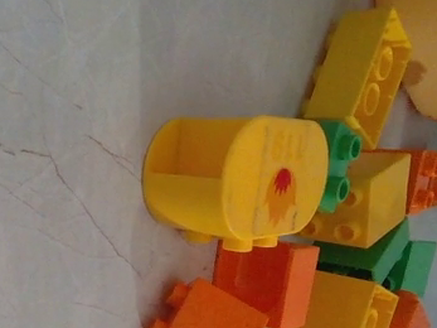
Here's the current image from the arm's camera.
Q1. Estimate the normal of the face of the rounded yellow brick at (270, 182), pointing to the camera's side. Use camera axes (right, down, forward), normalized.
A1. (0.82, 0.08, -0.57)

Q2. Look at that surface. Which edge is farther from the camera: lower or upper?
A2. lower

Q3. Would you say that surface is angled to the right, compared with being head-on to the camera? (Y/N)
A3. Y

